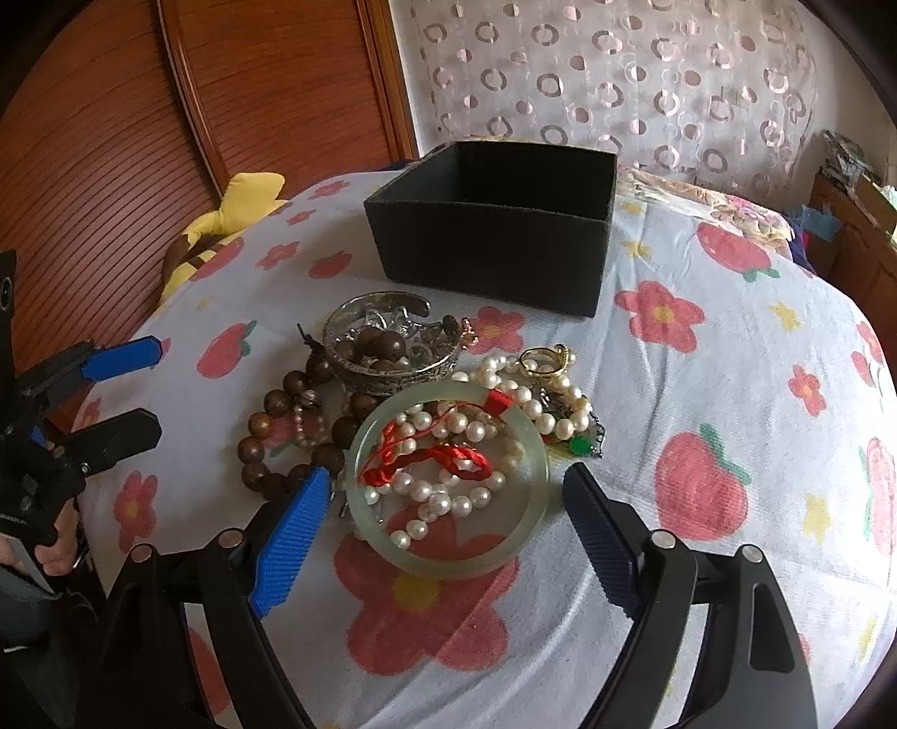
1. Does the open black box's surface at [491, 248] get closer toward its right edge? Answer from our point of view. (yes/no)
Yes.
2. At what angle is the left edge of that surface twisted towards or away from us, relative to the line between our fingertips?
Away by 23°.
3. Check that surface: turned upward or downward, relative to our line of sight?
Down.
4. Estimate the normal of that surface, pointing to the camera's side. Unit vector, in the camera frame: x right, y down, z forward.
[-0.40, 0.75, -0.53]
